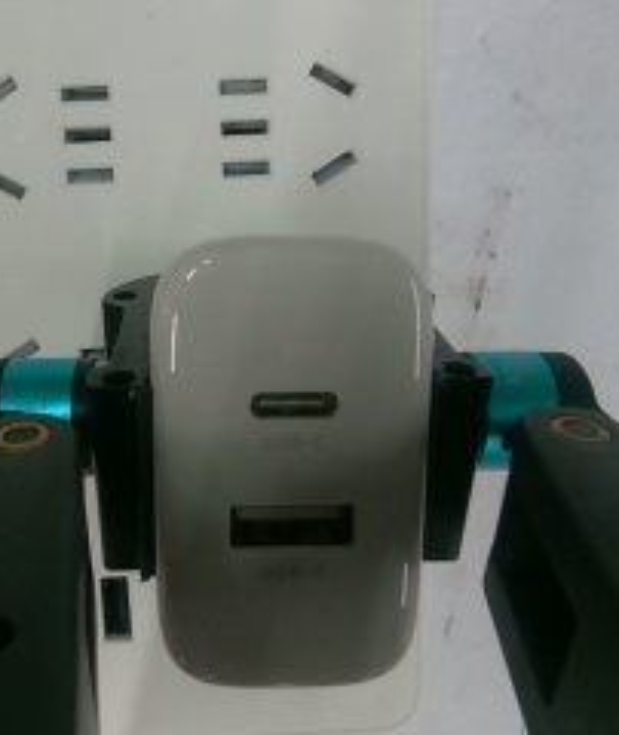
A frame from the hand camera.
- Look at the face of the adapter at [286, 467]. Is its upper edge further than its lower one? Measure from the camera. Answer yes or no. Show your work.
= Normal (right, down, forward): (0.14, 0.16, -0.98)
Result: no
